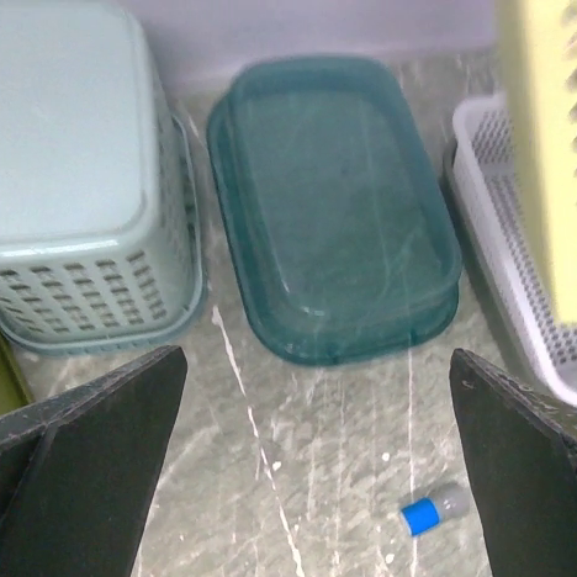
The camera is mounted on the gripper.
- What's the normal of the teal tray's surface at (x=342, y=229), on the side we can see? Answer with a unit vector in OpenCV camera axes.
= x=0.10, y=-0.33, z=-0.94
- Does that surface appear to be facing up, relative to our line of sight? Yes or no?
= yes
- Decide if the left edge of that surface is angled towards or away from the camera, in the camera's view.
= towards
